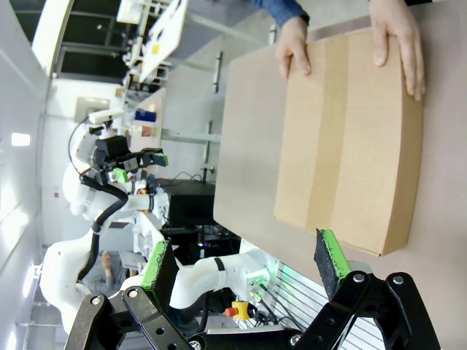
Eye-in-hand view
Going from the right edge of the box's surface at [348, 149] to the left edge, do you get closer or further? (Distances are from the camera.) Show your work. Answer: Normal (right, down, forward): [-0.87, -0.05, -0.49]
Result: Further.
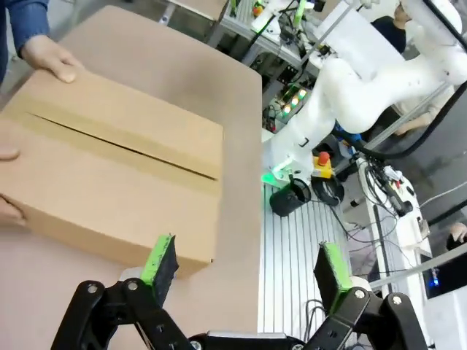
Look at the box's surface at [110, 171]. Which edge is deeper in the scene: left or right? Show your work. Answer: Normal (right, down, forward): [0.49, -0.51, -0.71]
Result: Right.
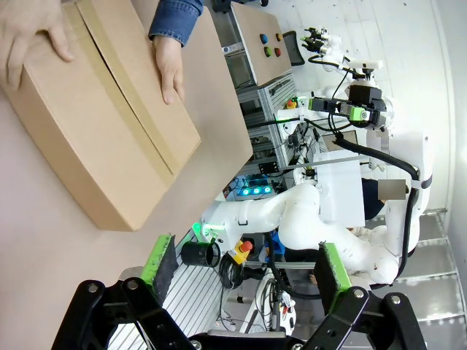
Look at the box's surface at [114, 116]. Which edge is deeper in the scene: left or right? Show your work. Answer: Normal (right, down, forward): [0.87, -0.11, -0.48]
Result: Right.
